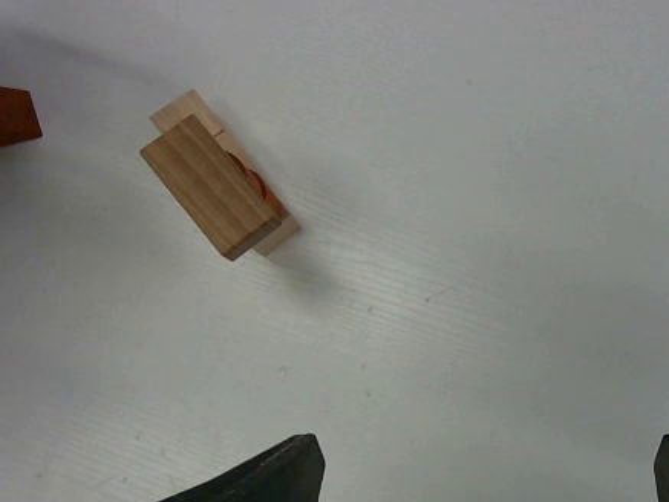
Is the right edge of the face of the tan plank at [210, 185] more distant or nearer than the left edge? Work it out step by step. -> Normal (right, down, forward): (-0.17, -0.18, -0.97)
Result: Nearer
